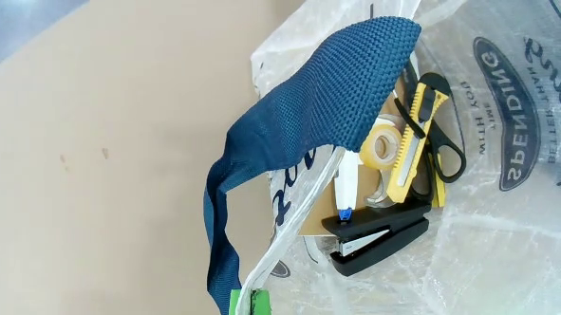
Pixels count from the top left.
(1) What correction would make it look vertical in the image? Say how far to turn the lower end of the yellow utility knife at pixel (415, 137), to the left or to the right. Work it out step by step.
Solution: Ends: lower (391, 200); upper (435, 73)
Result: turn it 19 deg right
